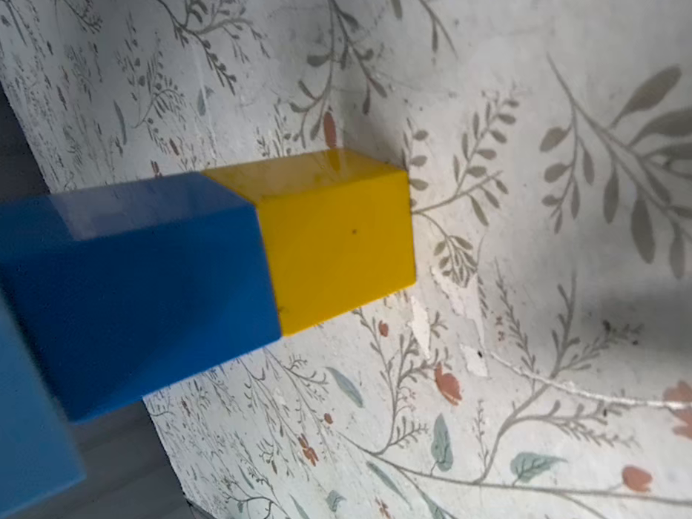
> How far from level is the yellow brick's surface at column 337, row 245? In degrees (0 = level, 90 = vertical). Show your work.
Normal (right, down, forward): (0.46, 0.30, -0.84)
Up: (-0.86, 0.29, -0.43)
Result: 87 degrees.
